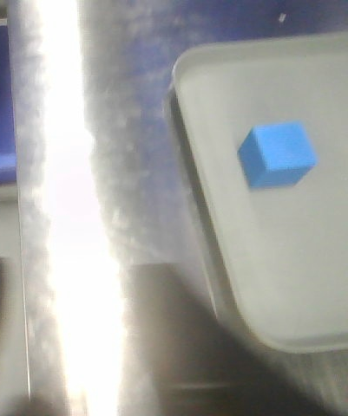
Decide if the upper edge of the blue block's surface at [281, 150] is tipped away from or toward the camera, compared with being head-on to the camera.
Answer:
Away
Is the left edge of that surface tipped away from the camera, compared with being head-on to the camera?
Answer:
No
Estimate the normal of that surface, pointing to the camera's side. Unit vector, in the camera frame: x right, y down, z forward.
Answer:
[0.20, -0.41, -0.89]
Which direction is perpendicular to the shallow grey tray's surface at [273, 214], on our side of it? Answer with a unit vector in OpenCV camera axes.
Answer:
[0.23, -0.38, -0.89]
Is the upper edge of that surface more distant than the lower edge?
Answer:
Yes
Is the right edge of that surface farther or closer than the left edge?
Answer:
Farther
